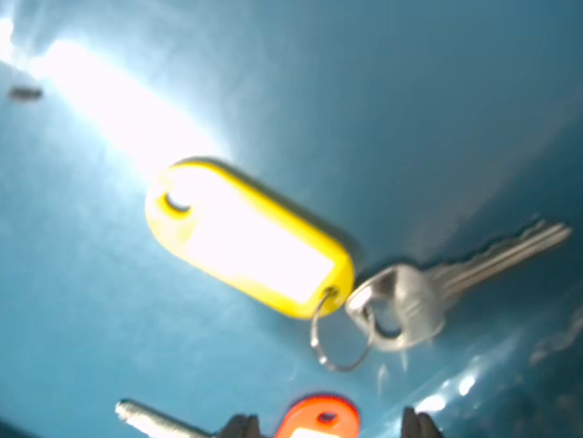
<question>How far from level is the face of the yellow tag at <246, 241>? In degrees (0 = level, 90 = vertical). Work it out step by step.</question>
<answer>Normal (right, down, forward): x=-0.10, y=0.51, z=-0.85
Up: x=-0.10, y=0.51, z=-0.85
Result: 0°</answer>
